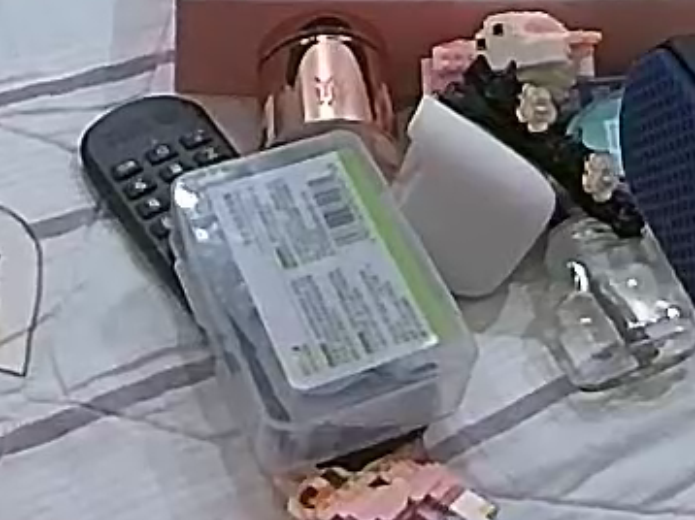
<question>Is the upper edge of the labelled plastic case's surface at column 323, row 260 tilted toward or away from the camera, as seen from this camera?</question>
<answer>Away from the camera.</answer>
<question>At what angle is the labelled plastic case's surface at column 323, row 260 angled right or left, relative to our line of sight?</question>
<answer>4° right.</answer>
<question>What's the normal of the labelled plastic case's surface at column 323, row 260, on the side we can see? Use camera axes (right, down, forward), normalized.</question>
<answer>(0.07, -0.54, -0.84)</answer>
